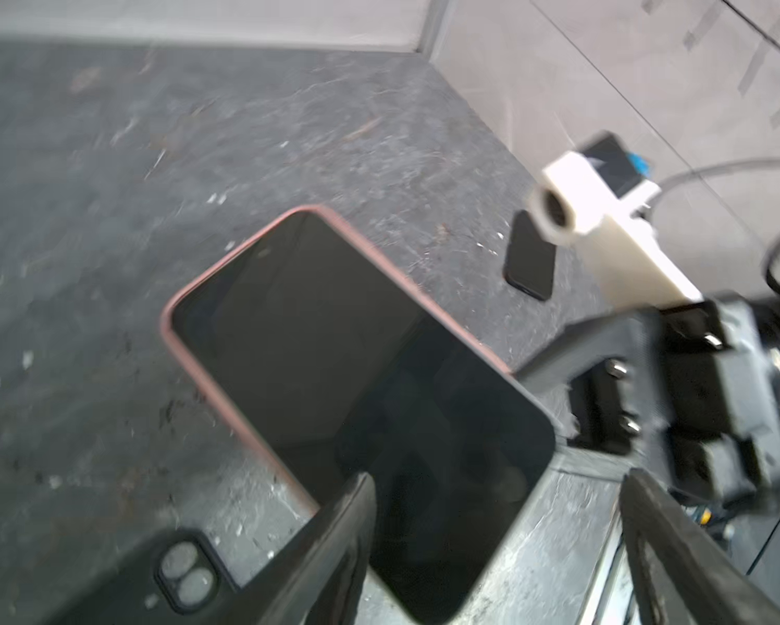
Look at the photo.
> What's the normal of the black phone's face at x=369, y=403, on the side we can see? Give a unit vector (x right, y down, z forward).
x=-0.27, y=-0.34, z=-0.90
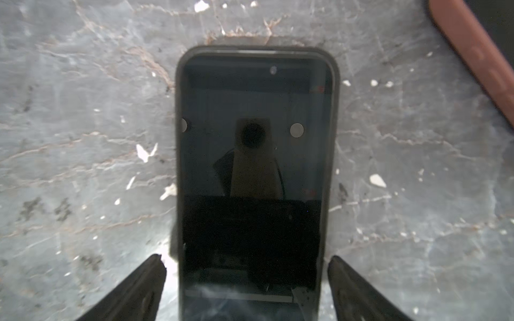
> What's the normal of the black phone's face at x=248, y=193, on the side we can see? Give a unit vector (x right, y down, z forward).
x=0.02, y=0.11, z=-0.99
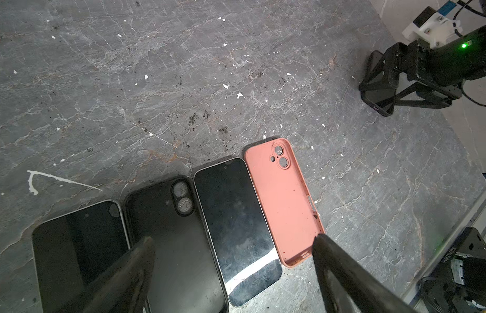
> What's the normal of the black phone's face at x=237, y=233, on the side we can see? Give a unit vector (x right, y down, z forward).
x=0.33, y=-0.25, z=-0.91
